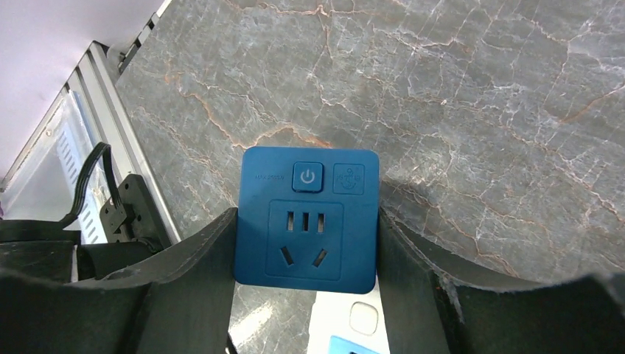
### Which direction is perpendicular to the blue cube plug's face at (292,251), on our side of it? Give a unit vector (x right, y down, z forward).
[-0.09, -0.16, -0.98]

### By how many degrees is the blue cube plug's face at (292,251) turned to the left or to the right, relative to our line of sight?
left by 9 degrees

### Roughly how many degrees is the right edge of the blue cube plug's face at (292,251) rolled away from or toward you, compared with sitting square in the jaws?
toward by 6 degrees

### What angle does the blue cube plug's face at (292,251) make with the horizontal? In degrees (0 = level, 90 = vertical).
23 degrees

